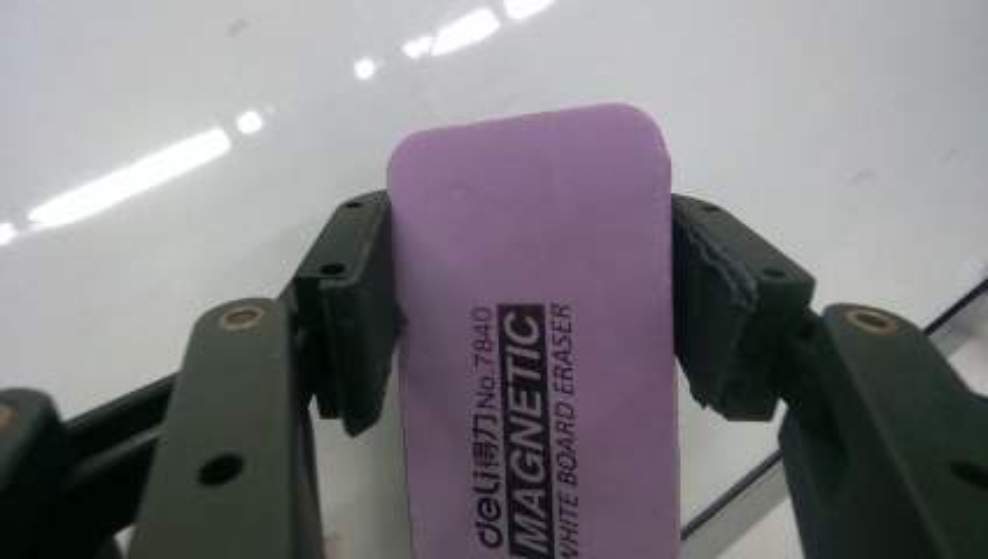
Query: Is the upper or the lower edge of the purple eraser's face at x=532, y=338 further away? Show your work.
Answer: Normal (right, down, forward): x=-0.25, y=0.07, z=-0.97
Result: The lower edge.
